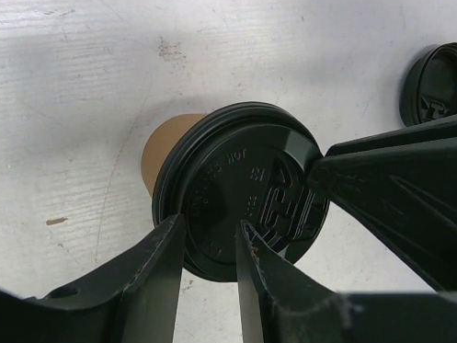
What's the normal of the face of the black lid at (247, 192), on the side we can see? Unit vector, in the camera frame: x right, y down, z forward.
x=0.43, y=0.27, z=-0.86
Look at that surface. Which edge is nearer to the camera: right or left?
the left edge
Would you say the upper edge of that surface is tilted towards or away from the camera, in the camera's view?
towards the camera
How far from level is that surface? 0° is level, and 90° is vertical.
3°
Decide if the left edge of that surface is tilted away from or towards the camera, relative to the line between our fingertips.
towards the camera
